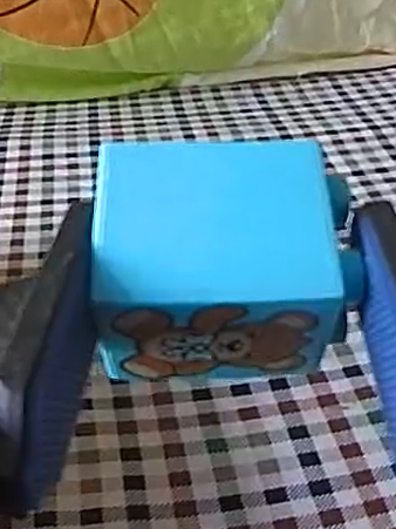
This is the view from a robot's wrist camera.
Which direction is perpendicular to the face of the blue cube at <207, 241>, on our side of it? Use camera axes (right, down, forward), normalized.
x=0.01, y=-0.44, z=-0.90

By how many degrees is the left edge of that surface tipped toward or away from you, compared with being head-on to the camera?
1 deg toward me.

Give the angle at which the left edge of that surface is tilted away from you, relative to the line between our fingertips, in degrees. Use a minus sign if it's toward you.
-1

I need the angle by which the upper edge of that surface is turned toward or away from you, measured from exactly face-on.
28 deg away from me.

